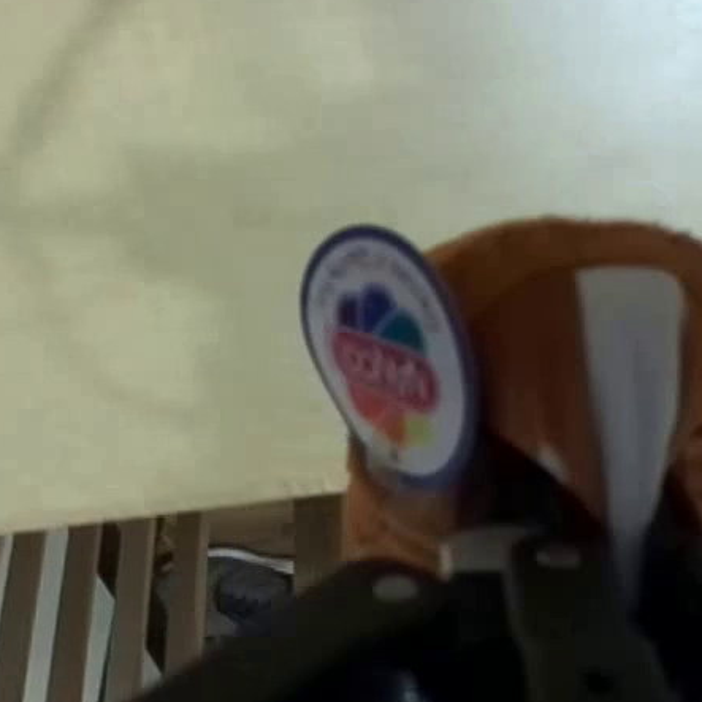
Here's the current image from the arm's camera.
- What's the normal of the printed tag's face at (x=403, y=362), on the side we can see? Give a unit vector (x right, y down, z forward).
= [-0.68, 0.21, -0.71]
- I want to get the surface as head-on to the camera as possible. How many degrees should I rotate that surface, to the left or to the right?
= turn it right by 41 degrees
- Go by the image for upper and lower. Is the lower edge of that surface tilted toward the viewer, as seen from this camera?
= no
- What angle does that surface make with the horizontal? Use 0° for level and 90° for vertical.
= 50 degrees
